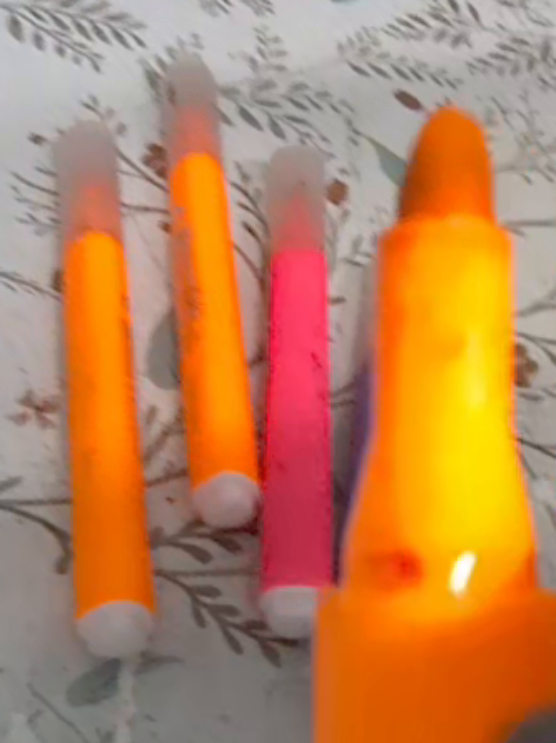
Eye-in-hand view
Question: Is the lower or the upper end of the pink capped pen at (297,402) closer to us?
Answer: Lower.

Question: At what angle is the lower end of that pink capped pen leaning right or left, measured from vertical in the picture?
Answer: 0 degrees.

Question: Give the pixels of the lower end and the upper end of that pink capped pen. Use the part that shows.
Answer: (295,640) and (299,153)

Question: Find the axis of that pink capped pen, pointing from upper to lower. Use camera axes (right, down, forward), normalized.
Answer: (-0.02, 0.77, -0.64)

